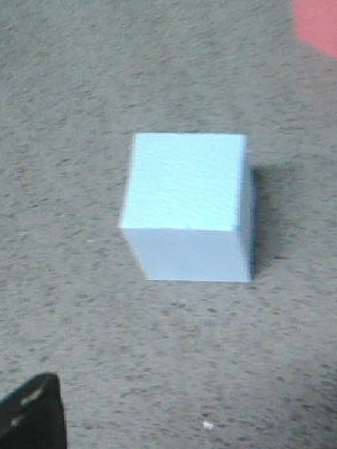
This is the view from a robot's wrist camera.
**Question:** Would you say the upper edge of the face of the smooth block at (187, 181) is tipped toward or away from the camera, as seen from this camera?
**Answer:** Away from the camera

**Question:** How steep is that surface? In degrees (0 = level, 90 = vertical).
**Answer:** 1°

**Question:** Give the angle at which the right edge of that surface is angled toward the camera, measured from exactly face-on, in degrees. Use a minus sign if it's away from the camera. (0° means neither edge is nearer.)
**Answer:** 12

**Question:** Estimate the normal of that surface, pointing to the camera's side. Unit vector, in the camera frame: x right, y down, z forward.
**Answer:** x=-0.20, y=-0.52, z=-0.83

